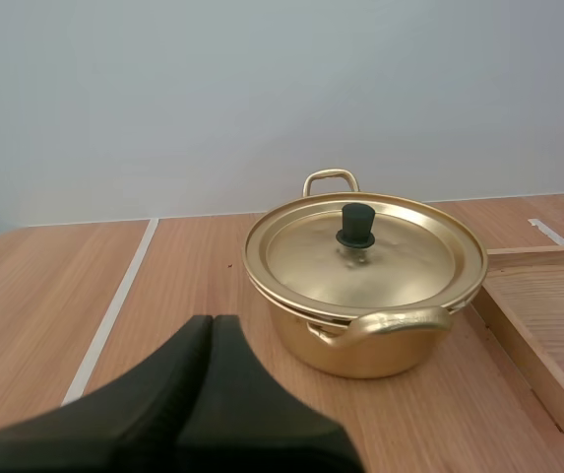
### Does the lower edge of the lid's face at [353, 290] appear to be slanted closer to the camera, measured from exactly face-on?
Yes.

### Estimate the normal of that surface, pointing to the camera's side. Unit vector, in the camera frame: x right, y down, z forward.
[-0.06, -0.87, -0.49]

